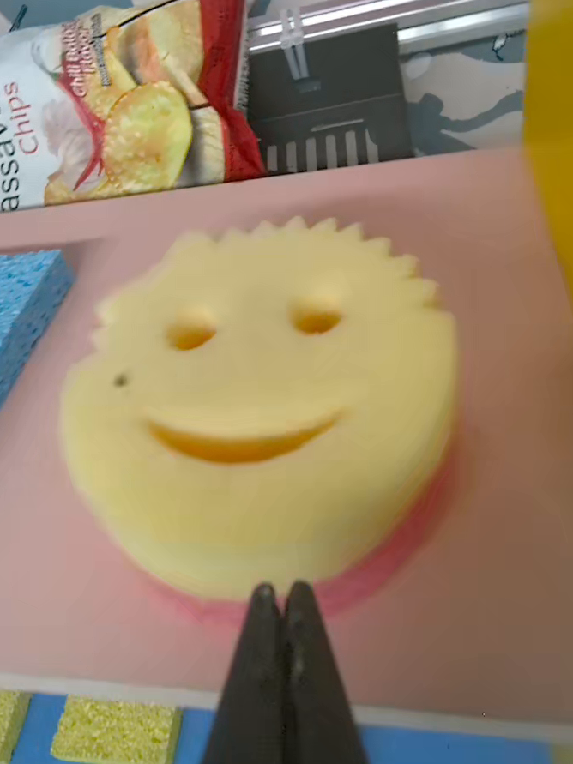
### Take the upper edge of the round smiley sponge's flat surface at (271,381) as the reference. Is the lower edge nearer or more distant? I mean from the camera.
nearer

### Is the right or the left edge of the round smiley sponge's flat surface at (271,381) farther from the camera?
the left edge

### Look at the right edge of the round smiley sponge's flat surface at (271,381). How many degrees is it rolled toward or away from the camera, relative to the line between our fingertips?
toward the camera by 12°

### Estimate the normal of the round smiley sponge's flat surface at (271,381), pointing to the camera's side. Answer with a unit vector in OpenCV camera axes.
x=-0.19, y=-0.58, z=-0.79

